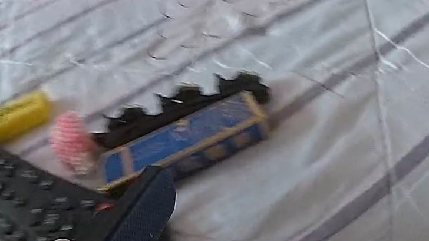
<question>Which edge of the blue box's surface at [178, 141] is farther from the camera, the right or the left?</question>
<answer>The left edge</answer>
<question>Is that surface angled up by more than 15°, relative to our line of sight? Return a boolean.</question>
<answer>True</answer>
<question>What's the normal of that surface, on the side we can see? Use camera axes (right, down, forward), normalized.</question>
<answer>x=-0.22, y=-0.60, z=-0.77</answer>
